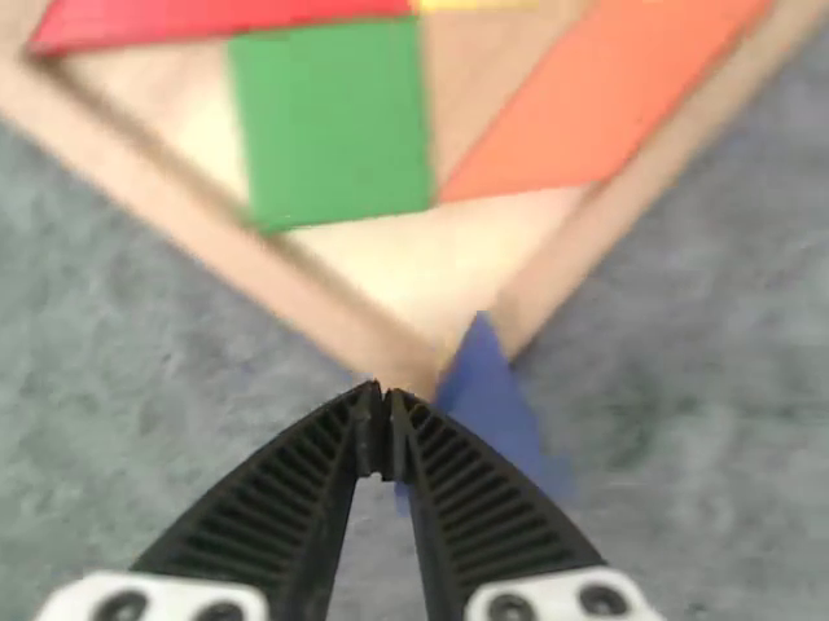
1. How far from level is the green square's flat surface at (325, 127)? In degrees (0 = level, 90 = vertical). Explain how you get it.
Normal (right, down, forward): x=0.05, y=0.26, z=-0.96
Up: x=0.04, y=0.29, z=-0.95
Result: 2 degrees.
